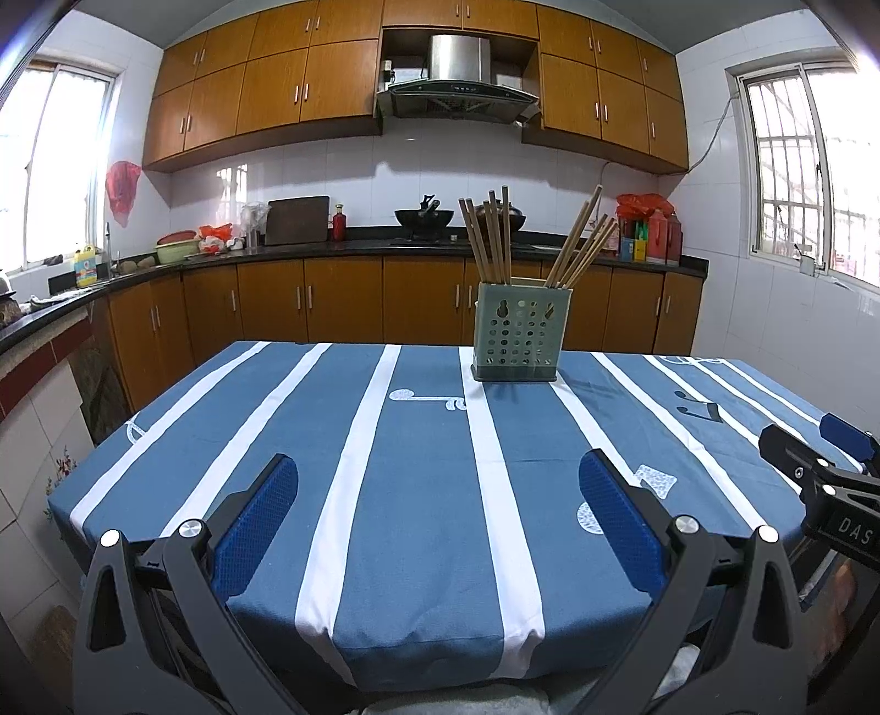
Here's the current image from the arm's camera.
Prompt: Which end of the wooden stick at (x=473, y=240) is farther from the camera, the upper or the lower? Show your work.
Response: Ends: lower (x=485, y=282); upper (x=460, y=198)
Axis, upper to lower (right, down, forward): [0.30, 0.70, 0.64]
Result: The lower end

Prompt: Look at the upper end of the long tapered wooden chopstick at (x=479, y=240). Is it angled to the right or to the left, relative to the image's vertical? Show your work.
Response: Ends: upper (x=467, y=199); lower (x=490, y=283)
Result: To the left

